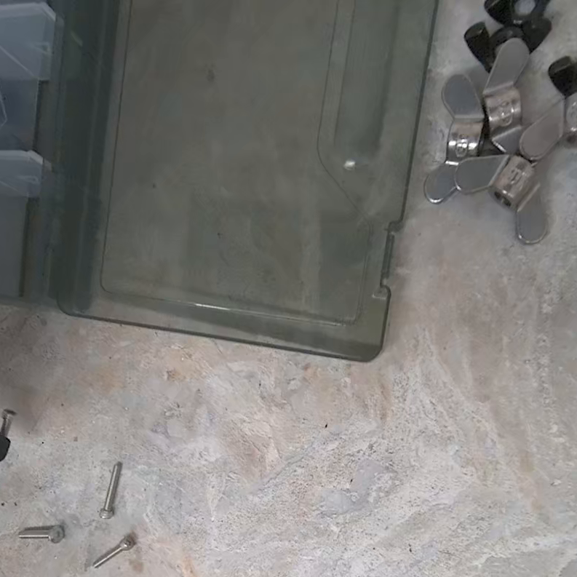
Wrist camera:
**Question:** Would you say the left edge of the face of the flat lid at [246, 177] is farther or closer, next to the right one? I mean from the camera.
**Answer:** Farther

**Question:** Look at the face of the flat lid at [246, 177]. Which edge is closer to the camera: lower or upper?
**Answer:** Lower

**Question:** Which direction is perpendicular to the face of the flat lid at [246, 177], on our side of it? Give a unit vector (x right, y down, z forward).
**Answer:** (-0.35, -0.24, -0.90)

